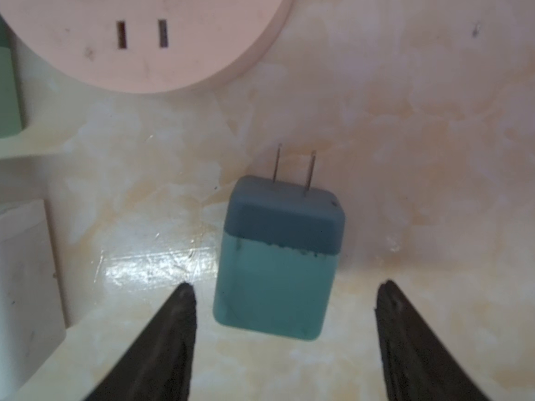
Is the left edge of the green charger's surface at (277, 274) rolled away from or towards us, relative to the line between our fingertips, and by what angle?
towards us by 1°
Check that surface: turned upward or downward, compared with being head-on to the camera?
downward
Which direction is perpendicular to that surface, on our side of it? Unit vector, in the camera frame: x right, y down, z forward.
x=-0.02, y=0.34, z=-0.94
